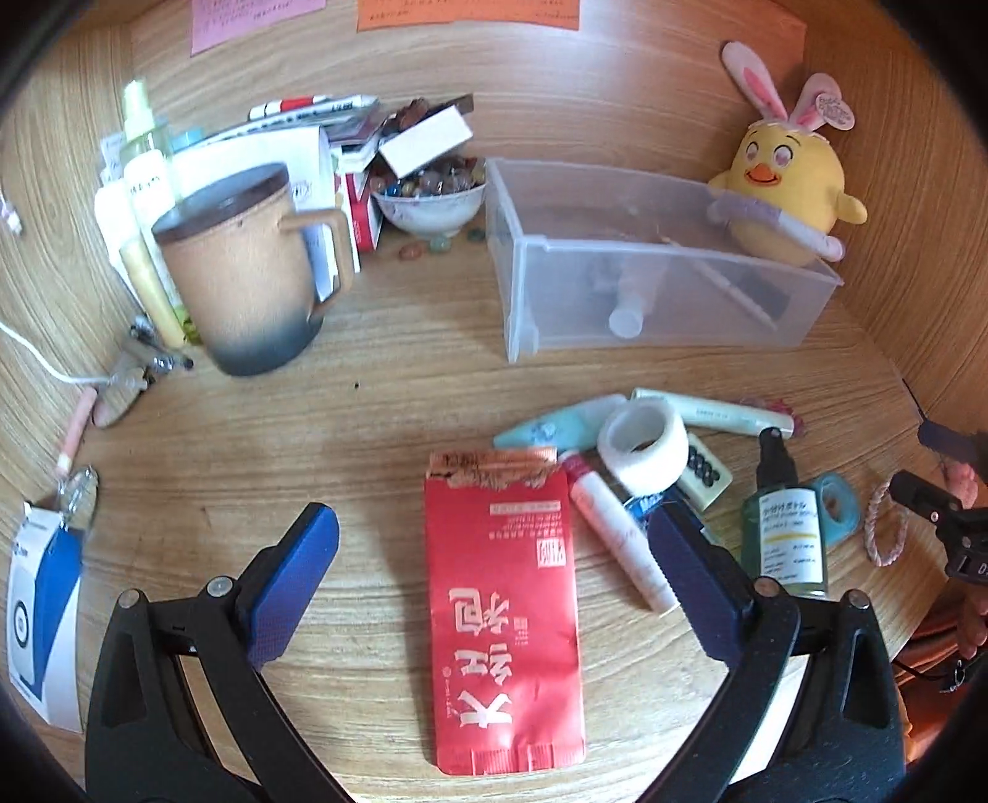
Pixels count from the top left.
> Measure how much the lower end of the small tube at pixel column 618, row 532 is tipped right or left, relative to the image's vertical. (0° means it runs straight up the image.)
34° right
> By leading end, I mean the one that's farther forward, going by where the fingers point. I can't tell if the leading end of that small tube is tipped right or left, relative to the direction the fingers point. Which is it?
left
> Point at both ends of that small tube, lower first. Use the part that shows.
column 671, row 611 and column 564, row 454
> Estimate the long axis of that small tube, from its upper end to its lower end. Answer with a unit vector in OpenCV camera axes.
(0.46, 0.71, -0.54)
